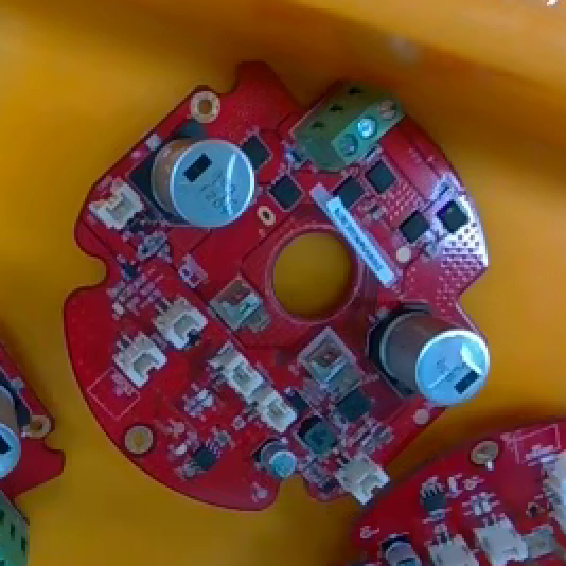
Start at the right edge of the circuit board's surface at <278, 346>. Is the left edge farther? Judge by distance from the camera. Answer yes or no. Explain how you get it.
Normal (right, down, forward): (0.38, 0.21, -0.90)
Result: no
